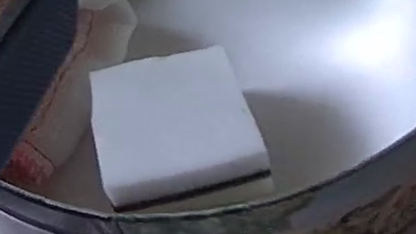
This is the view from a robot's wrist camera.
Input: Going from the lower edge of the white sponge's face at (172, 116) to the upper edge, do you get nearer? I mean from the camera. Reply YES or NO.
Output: NO
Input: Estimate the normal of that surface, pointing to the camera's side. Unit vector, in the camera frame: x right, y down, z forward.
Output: [-0.13, -0.63, -0.77]
